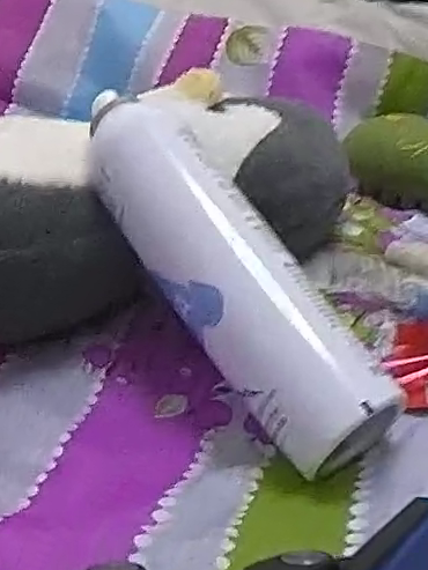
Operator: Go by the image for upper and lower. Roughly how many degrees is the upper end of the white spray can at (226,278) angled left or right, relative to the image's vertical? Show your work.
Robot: Ends: upper (101,95); lower (363,454)
Result: Left by 36°.
